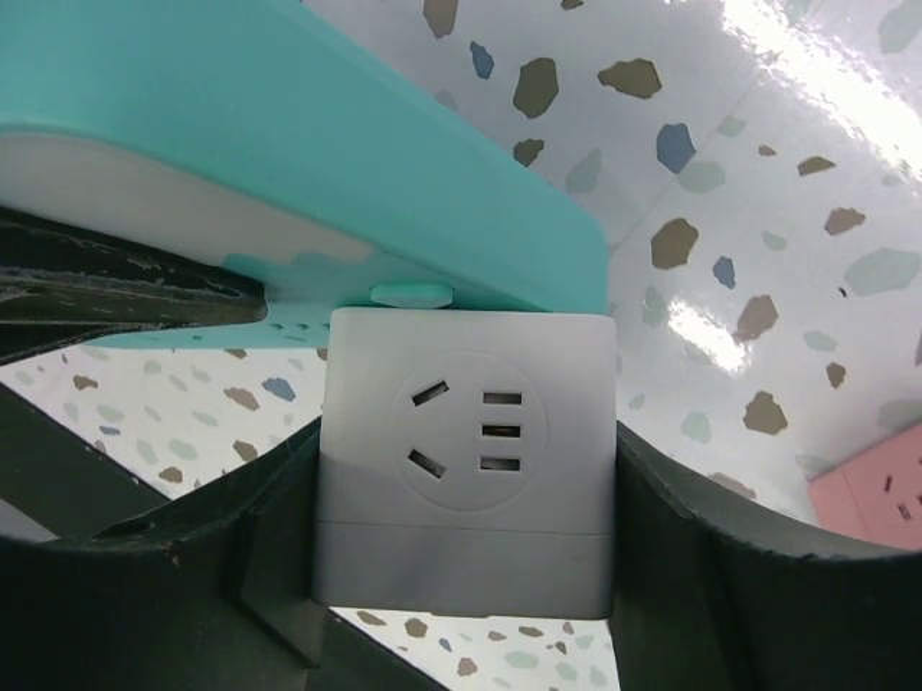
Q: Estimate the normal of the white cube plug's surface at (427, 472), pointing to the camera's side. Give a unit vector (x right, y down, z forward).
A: (-0.03, -0.24, -0.97)
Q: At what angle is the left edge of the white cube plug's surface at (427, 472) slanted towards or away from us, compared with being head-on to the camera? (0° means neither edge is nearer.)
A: Away by 5 deg.
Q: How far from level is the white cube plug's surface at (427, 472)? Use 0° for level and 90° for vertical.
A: 44 deg.
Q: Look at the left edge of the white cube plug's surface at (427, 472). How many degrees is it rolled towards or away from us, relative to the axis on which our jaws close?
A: 0 deg.
